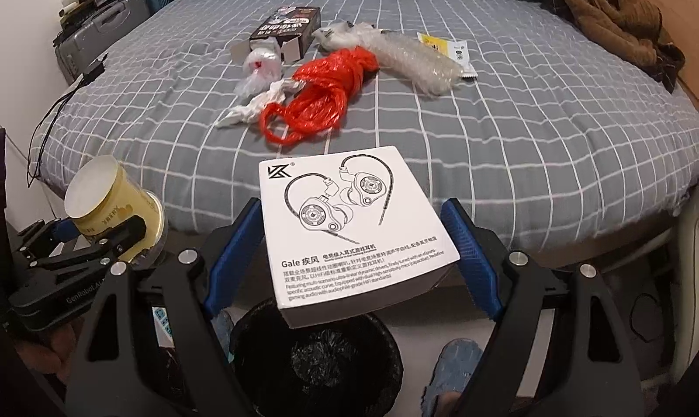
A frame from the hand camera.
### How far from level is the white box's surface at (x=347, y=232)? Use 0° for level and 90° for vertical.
6°

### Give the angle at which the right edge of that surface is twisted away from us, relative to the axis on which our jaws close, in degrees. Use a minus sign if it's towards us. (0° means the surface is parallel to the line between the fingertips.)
5

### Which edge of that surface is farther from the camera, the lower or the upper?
upper

